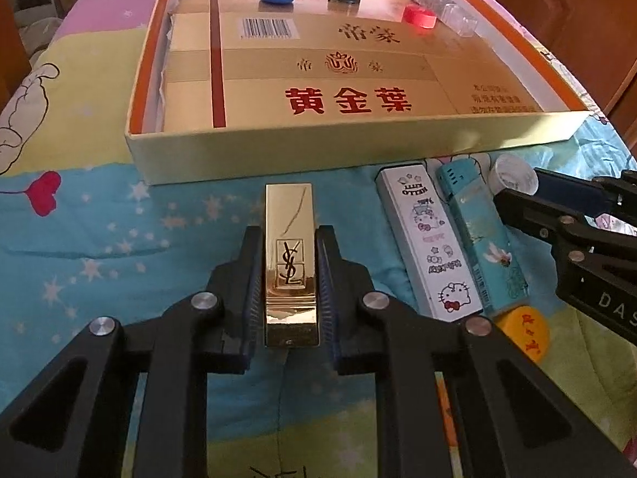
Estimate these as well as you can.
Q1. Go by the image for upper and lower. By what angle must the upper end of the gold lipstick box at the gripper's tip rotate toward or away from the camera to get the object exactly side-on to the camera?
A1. turn it toward the camera by 13 deg

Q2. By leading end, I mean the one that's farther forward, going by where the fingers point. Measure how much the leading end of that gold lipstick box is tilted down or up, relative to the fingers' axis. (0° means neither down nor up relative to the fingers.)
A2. up by 43 deg

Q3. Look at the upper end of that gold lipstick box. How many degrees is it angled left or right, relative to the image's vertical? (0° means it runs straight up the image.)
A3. left by 1 deg

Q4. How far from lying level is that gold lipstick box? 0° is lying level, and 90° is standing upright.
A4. 7 deg

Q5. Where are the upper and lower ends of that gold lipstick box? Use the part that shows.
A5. [289, 184] and [292, 346]

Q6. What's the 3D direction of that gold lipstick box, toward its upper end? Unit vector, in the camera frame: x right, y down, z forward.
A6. (-0.05, -0.96, 0.28)

